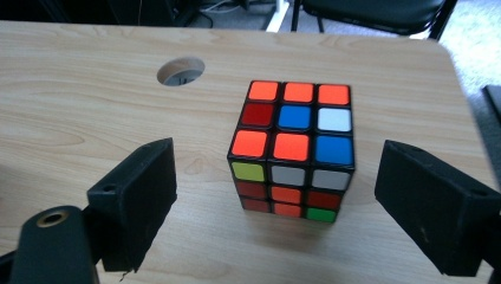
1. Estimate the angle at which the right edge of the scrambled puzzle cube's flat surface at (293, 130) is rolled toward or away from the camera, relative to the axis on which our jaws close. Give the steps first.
Normal (right, down, forward): x=-0.11, y=-0.61, z=-0.78
Line between the fingertips: x=1.00, y=0.01, z=0.01
Result: toward the camera by 7 degrees
